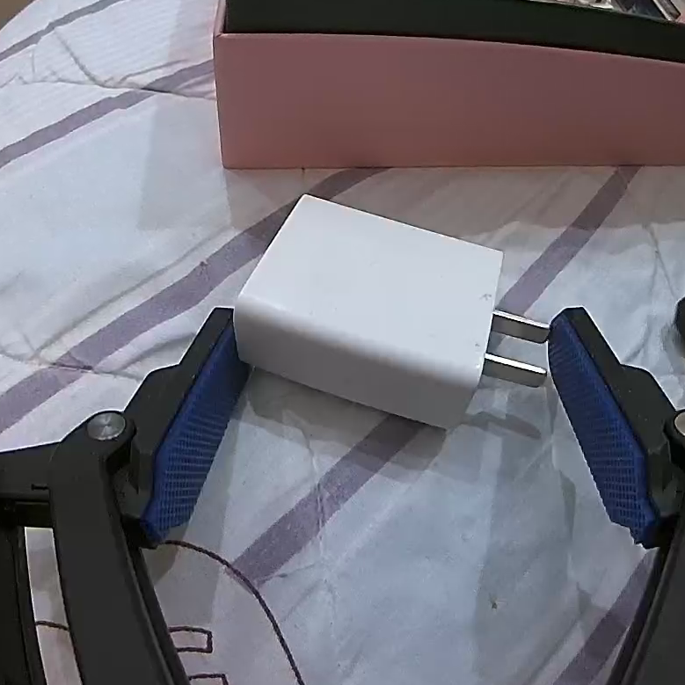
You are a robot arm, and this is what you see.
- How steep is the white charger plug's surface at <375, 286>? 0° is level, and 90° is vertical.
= 7°
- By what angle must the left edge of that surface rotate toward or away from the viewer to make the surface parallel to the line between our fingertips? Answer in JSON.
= {"turn": "away", "degrees": 9}
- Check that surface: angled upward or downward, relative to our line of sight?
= up
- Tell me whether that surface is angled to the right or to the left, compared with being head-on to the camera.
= right
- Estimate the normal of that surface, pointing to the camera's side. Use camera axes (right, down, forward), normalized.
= (0.09, -0.52, -0.85)
